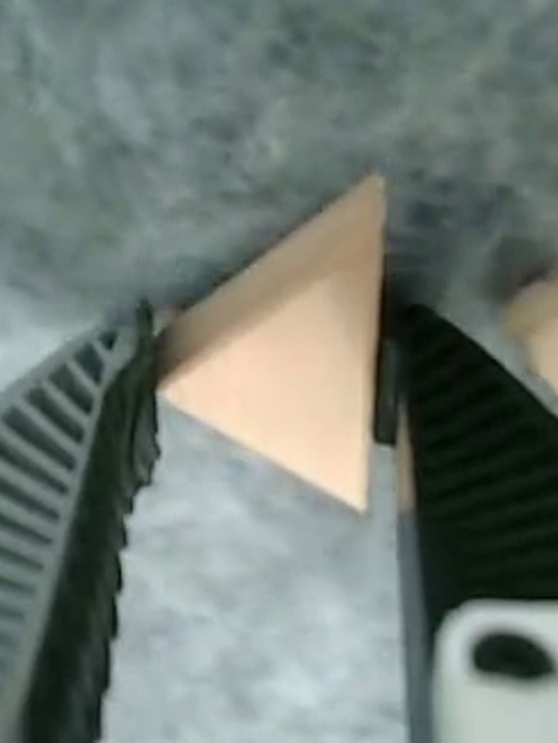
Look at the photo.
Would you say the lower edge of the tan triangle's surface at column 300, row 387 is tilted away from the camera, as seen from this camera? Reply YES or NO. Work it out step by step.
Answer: Normal (right, down, forward): [0.03, 0.59, -0.81]
Result: YES
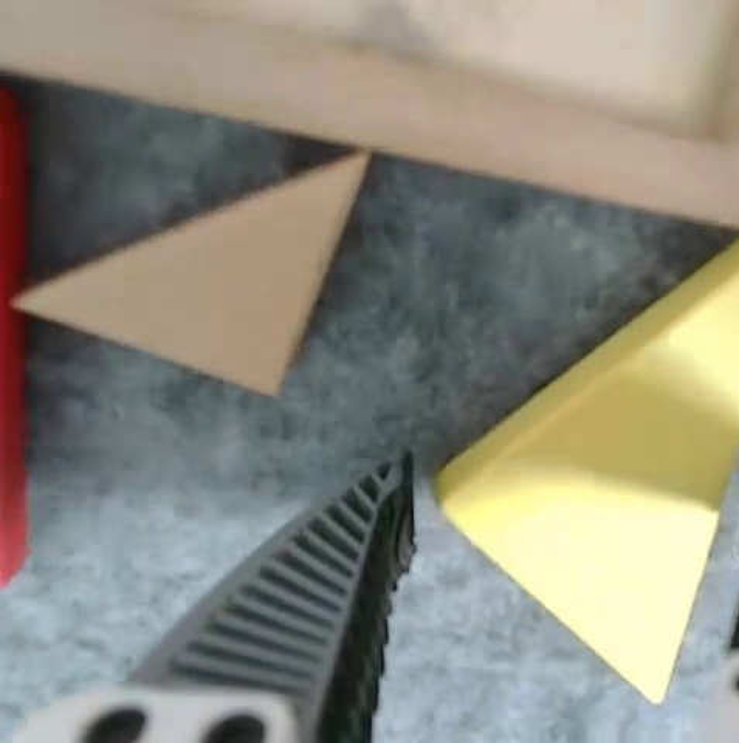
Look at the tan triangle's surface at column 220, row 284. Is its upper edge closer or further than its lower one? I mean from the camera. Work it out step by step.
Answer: Normal (right, down, forward): [0.01, 0.40, -0.92]
Result: Closer
